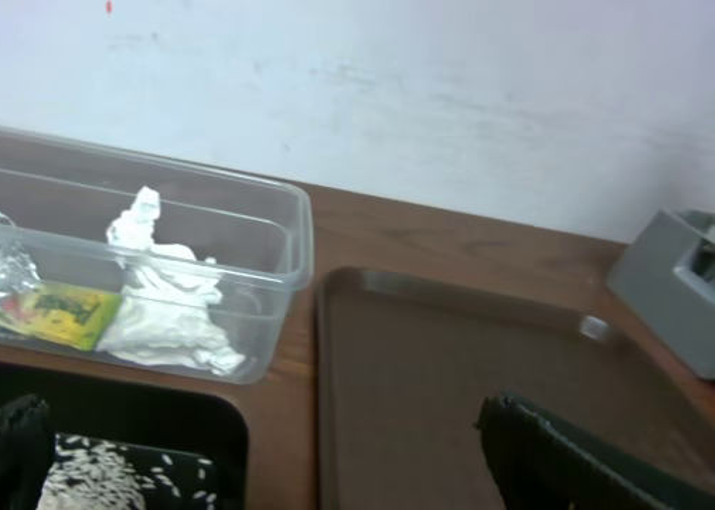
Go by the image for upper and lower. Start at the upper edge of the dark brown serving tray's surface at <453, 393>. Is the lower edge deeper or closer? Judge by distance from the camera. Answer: closer
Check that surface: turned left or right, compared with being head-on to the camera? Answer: right
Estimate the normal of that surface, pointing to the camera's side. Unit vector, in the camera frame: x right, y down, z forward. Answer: x=0.28, y=-0.83, z=-0.49
